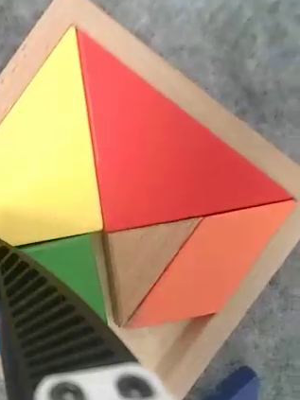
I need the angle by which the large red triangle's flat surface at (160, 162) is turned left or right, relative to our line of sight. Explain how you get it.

Normal (right, down, forward): x=0.41, y=0.15, z=-0.90
Result: Right by 26°.

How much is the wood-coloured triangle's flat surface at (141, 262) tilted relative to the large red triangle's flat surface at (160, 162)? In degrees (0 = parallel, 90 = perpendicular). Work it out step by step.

Normal (right, down, forward): x=0.39, y=0.16, z=-0.91
Other normal: x=0.41, y=0.15, z=-0.90
Result: 1°.

